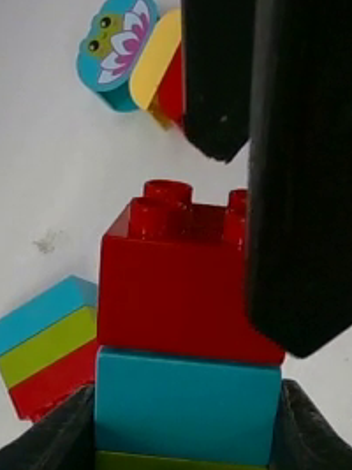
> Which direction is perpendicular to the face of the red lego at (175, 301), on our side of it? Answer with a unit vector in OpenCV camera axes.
x=-0.08, y=0.18, z=-0.98
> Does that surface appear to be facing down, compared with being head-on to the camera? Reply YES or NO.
YES
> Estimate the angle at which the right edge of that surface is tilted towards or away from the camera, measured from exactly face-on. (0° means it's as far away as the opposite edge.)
5 deg towards the camera
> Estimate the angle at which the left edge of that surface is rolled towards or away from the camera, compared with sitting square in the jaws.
2 deg away from the camera
